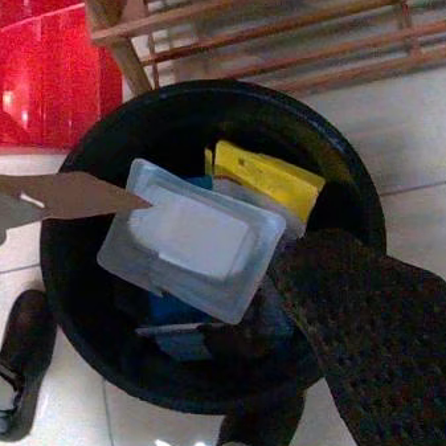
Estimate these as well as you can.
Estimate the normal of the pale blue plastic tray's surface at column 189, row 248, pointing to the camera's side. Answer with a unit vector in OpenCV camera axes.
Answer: (0.03, -0.03, -1.00)
